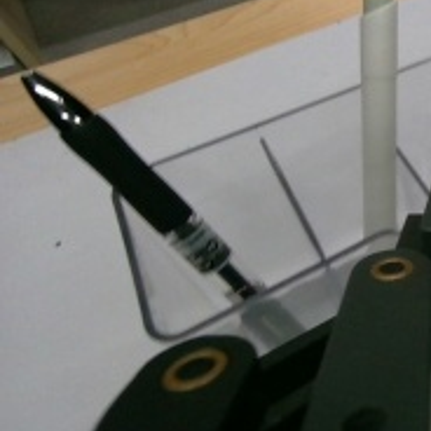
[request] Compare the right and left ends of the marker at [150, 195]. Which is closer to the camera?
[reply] left
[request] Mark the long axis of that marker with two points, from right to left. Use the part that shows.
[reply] [250, 296] and [27, 74]
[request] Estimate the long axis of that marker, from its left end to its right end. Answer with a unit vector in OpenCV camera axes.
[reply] (0.59, 0.72, 0.37)
